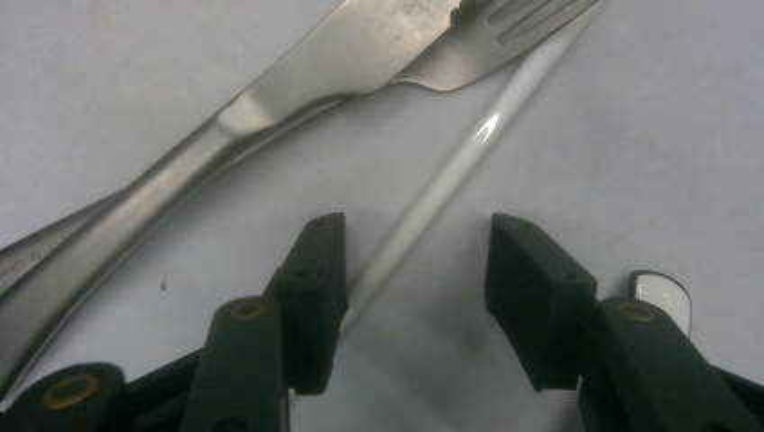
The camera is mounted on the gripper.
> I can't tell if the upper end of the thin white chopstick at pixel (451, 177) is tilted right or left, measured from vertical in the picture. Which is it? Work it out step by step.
Ends: upper (586, 1); lower (336, 325)
Result: Right
